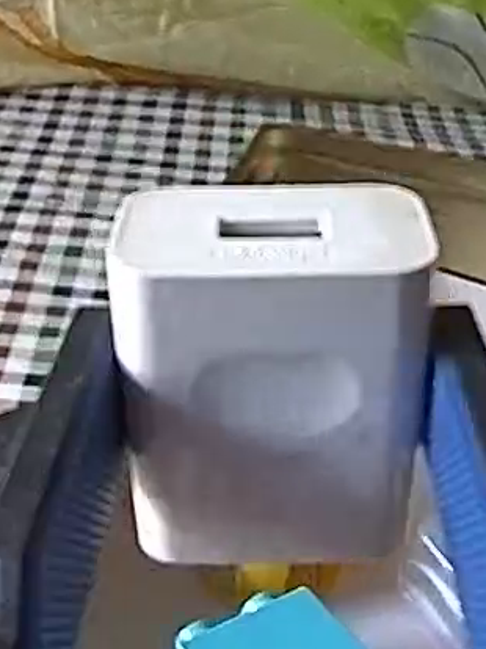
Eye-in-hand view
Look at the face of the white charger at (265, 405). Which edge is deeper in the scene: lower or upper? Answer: lower
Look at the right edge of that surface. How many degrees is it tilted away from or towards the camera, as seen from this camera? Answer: 0°
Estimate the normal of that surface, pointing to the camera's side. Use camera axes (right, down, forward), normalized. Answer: x=-0.02, y=0.45, z=-0.89
